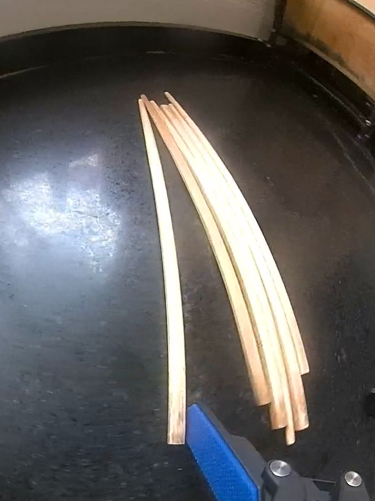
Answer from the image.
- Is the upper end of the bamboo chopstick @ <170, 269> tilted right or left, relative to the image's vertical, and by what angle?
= Left by 6 deg
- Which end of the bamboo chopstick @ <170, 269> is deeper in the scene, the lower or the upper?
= The upper end
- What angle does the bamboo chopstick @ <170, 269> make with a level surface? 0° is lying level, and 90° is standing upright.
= 0 deg
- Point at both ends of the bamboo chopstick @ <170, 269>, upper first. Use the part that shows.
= <140, 99> and <175, 443>
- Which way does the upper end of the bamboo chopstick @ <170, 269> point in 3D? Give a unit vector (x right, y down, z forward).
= [-0.11, -0.83, 0.55]
